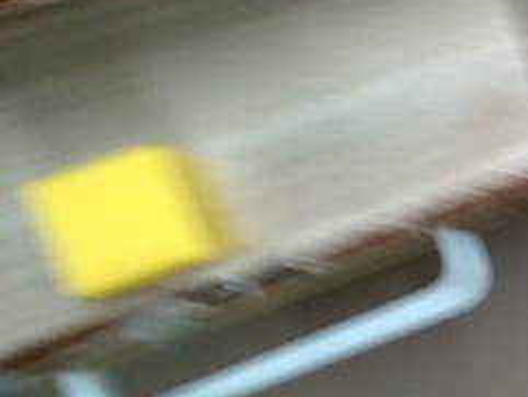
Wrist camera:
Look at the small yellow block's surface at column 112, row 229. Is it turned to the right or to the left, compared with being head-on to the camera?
to the left
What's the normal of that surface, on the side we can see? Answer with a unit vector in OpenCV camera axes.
[-0.30, -0.12, -0.95]
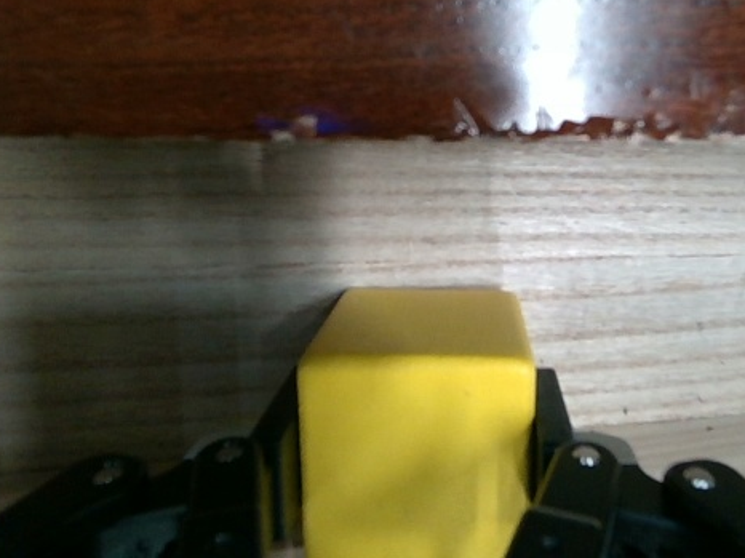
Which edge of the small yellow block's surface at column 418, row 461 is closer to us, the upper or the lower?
the upper edge
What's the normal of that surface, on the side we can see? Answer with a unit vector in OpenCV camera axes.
[-0.12, 0.23, -0.97]
